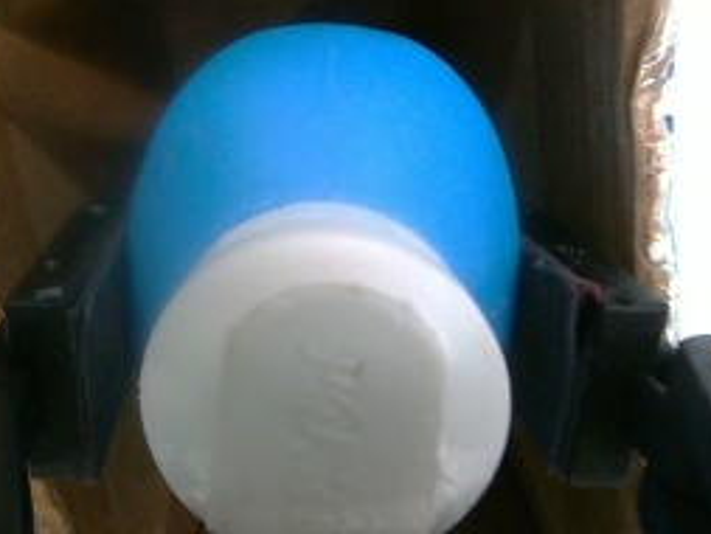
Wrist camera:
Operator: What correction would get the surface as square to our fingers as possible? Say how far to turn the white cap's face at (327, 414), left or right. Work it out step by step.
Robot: Normal (right, down, forward): x=0.09, y=0.26, z=-0.96
Fingers: x=-0.17, y=-0.40, z=0.90
Result: turn it 5° right
